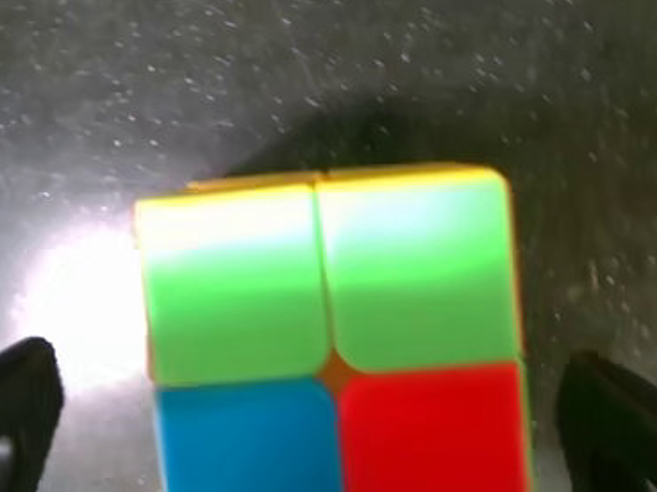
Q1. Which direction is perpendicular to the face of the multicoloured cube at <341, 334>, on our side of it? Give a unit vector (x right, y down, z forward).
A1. (0.01, 0.18, -0.98)

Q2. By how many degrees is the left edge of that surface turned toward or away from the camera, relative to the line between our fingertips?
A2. 1 deg away.

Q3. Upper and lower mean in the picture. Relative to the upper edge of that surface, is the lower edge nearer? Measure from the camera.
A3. No.

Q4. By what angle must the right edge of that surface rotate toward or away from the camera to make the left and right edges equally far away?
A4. Turn it 2 deg toward the camera.

